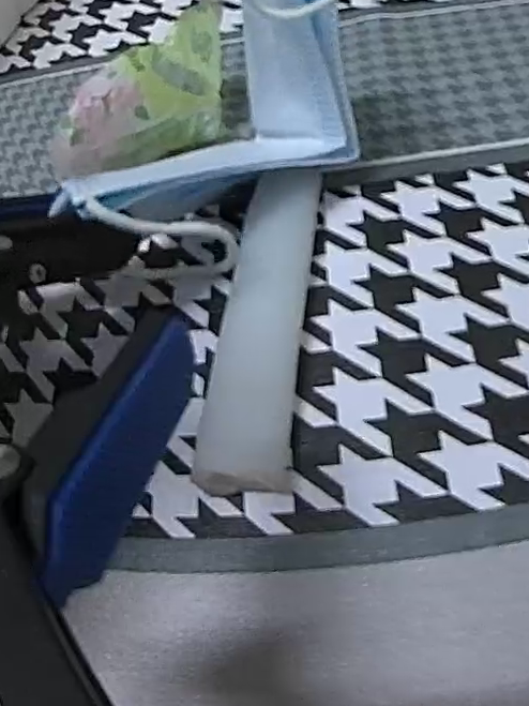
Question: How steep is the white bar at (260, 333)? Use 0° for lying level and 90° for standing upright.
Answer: 0°

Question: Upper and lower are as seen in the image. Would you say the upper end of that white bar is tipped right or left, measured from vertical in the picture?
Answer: Right

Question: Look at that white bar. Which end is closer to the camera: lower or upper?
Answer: The lower end

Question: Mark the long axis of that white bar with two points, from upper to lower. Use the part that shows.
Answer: (290, 167) and (238, 499)

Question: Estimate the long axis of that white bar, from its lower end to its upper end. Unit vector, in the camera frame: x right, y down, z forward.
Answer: x=0.14, y=-0.85, z=0.51

